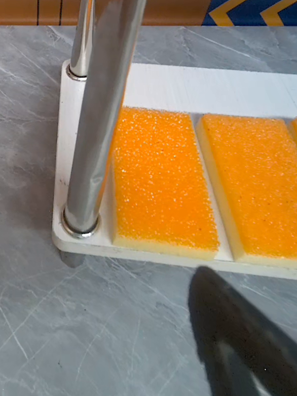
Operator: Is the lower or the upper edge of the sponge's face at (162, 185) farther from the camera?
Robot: upper
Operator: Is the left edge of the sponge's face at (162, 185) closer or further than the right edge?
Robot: closer
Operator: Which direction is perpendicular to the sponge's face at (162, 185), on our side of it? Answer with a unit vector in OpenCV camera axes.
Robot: [0.25, -0.49, -0.84]
